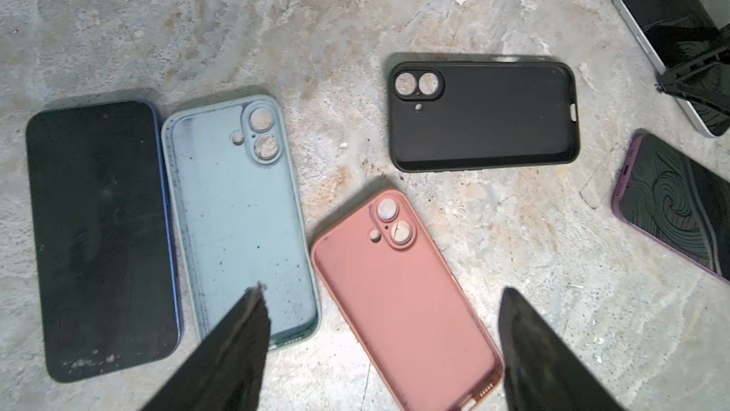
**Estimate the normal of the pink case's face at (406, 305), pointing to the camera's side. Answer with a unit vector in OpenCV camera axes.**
x=0.15, y=0.16, z=-0.98

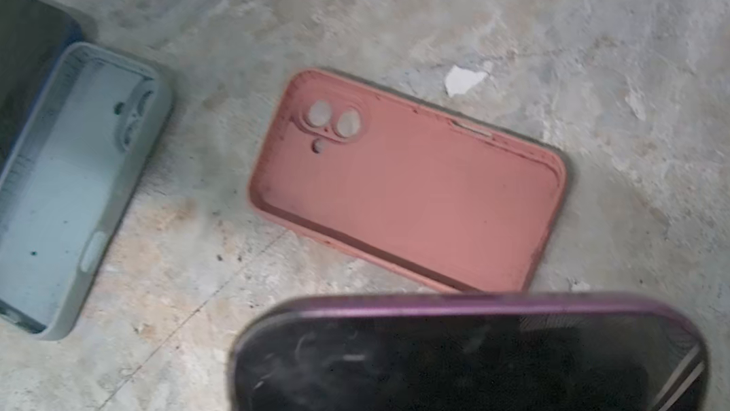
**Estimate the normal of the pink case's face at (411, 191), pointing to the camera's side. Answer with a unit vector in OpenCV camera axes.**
x=-0.35, y=-0.43, z=-0.83

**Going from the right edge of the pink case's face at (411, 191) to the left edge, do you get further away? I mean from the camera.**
Yes

